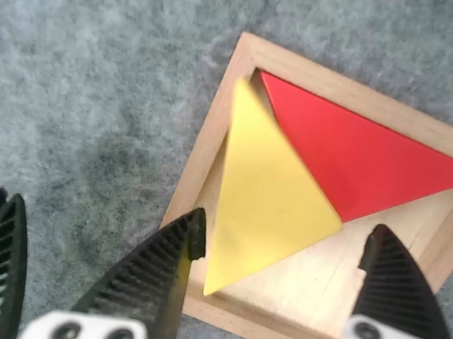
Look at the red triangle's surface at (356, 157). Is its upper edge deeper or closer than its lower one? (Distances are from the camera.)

closer

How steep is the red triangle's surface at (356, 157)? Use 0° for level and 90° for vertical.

2 degrees

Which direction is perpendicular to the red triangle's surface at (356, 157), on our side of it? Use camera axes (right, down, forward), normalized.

[-0.05, 0.26, -0.97]

